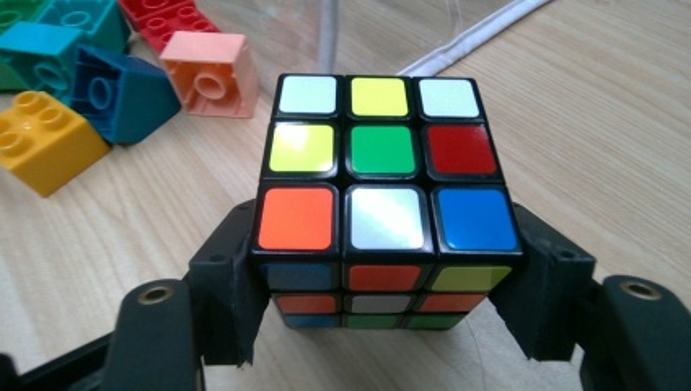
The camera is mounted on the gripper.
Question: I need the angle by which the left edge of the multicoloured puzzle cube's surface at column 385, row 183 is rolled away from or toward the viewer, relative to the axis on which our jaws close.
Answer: 0°

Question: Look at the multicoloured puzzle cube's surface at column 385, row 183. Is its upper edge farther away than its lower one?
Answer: yes

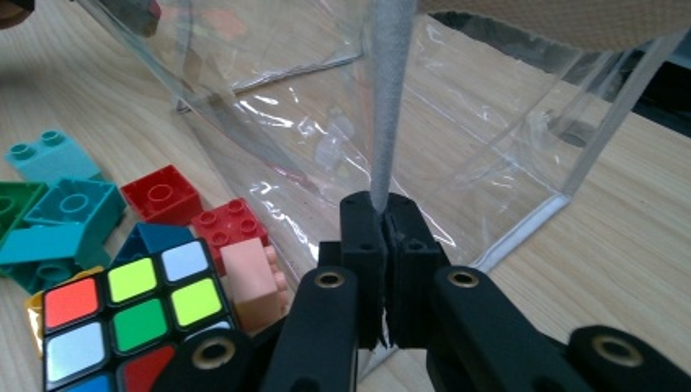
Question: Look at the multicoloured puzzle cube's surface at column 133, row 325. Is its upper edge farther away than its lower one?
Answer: yes

